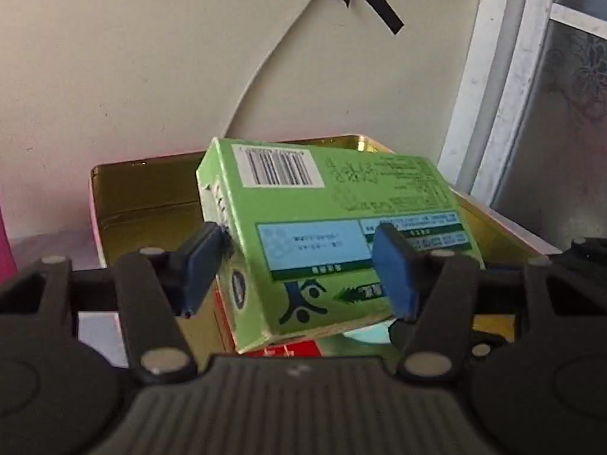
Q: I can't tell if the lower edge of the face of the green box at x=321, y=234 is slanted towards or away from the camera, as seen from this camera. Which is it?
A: Towards
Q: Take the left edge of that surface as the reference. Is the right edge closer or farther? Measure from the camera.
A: Farther
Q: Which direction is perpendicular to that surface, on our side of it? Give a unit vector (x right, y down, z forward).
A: x=0.46, y=-0.47, z=-0.76
